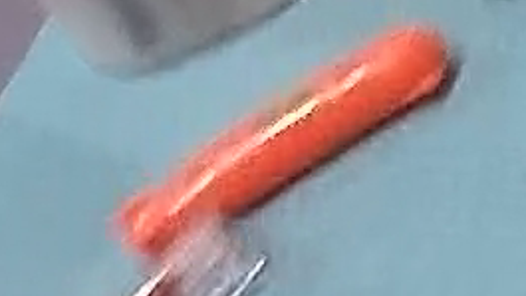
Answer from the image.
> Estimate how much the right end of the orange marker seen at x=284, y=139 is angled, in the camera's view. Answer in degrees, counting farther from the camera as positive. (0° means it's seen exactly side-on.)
-5
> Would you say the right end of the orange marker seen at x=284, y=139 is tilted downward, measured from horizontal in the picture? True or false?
False
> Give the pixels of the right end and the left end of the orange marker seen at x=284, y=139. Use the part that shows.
x=446, y=43 and x=126, y=241
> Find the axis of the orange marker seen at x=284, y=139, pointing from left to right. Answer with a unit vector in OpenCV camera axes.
(0.85, -0.51, -0.10)
